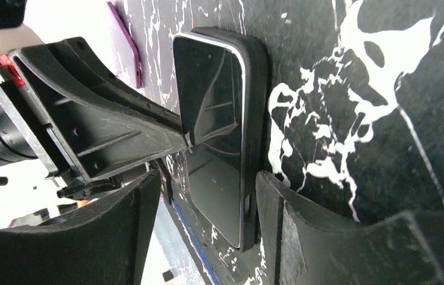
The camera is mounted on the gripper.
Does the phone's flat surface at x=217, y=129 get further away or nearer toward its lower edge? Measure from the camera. Further away
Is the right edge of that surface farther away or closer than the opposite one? Closer
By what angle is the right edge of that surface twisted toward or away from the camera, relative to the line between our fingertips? Toward by 57 degrees
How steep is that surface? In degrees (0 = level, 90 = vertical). 4 degrees
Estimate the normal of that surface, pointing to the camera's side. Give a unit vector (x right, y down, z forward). [-0.83, 0.30, -0.47]
